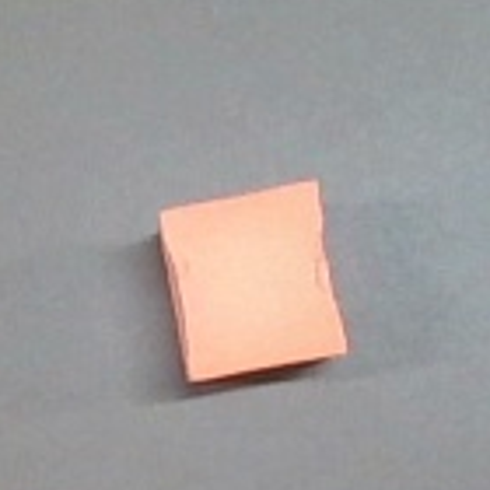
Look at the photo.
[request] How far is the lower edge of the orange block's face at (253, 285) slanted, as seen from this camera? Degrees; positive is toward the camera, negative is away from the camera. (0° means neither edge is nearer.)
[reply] -2
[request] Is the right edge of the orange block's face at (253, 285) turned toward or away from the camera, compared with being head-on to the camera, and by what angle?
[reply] Away from the camera by 3 deg.
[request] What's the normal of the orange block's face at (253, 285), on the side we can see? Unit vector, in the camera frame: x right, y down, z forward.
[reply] [0.04, 0.02, -1.00]
